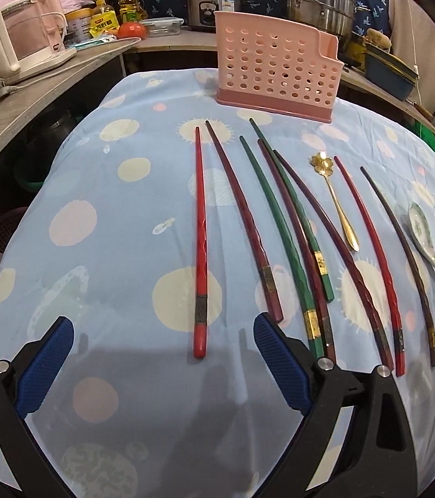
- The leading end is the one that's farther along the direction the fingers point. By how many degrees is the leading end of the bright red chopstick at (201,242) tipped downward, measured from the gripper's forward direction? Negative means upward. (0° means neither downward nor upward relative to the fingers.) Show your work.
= Ends: upper (196,127); lower (199,358)
Axis, lower to upper (right, down, forward): [-0.04, -0.86, 0.51]
Fingers: [-0.24, -0.27, 0.93]
Result: -44
